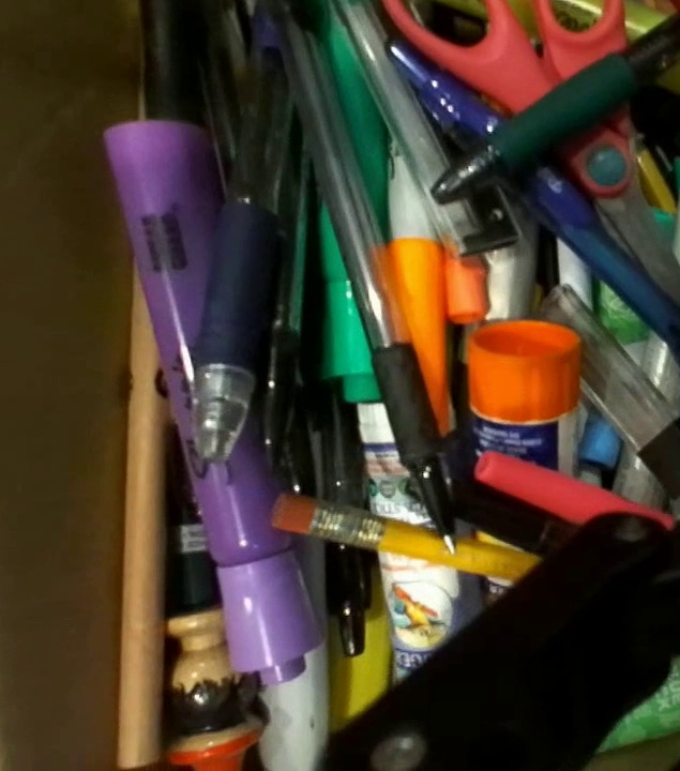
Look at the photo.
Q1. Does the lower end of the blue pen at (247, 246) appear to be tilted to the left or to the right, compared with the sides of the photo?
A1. To the left.

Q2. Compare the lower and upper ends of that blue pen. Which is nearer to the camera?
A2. The lower end.

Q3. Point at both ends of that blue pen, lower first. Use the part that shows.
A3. (211, 462) and (285, 23)

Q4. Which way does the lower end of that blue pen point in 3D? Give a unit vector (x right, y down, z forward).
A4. [-0.07, 0.88, -0.48]

